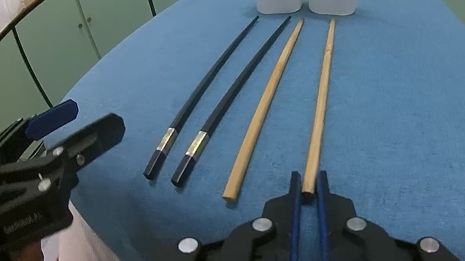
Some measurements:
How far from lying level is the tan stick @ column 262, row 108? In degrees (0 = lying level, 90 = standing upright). 1 degree
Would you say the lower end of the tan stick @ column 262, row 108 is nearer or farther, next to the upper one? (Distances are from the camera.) nearer
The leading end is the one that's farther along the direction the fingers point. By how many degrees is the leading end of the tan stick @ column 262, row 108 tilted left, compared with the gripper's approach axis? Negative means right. -10
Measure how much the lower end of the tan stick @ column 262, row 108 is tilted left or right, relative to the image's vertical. left by 22 degrees
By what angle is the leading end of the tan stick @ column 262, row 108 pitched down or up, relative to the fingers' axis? up by 32 degrees
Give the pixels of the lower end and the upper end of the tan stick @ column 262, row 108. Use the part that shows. column 228, row 201 and column 302, row 18
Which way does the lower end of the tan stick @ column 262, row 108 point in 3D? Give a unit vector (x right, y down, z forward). x=-0.35, y=0.74, z=-0.57
